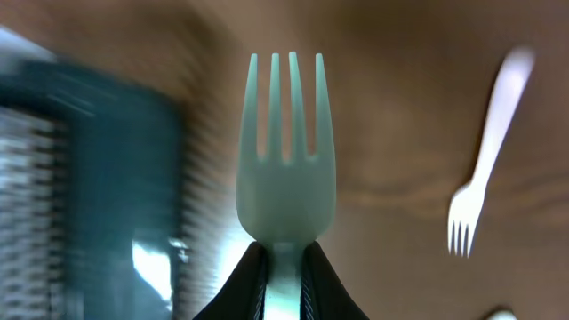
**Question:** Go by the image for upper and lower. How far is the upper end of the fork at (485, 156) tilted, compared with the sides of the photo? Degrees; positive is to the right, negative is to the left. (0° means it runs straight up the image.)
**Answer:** 20

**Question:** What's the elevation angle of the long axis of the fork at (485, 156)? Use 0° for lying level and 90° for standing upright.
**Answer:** 1°

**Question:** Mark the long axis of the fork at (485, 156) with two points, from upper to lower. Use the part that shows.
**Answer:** (524, 47) and (451, 253)

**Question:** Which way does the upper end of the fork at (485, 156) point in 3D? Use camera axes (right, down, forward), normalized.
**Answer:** x=0.25, y=-0.96, z=-0.13

